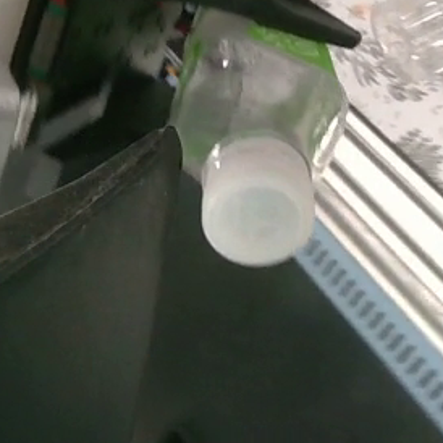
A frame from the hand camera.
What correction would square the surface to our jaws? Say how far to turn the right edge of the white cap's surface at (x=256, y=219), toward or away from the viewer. turn it toward the viewer by 5°
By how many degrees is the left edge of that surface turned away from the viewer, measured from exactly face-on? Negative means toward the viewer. 1
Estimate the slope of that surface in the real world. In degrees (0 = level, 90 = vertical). 43°
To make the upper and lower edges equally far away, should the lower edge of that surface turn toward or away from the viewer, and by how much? turn it toward the viewer by 30°
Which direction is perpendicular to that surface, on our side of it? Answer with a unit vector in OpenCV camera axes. (-0.07, 0.51, -0.86)
